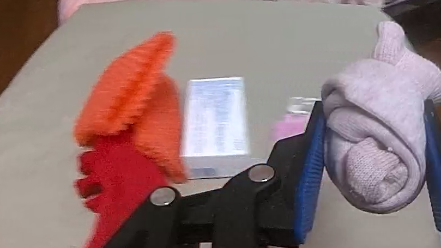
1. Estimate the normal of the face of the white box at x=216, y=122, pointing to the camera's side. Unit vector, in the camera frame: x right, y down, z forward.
x=-0.13, y=-0.69, z=-0.71
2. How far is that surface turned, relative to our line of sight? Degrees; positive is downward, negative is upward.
-45
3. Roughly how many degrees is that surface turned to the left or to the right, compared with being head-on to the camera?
left by 11°
